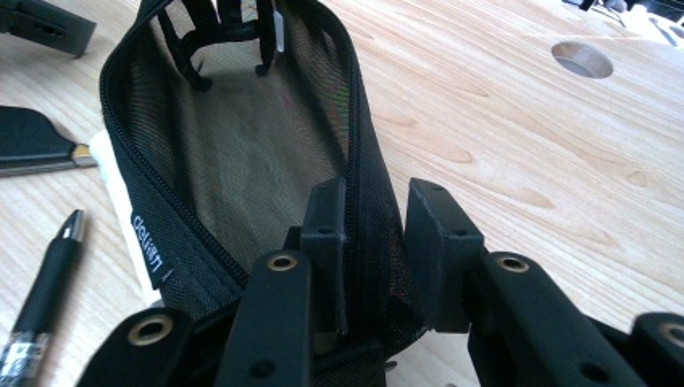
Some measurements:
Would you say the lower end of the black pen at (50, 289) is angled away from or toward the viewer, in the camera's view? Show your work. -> Ends: lower (14, 385); upper (78, 209)
Axis, upper to lower (right, down, forward): [0.11, 0.84, -0.54]
Result: toward
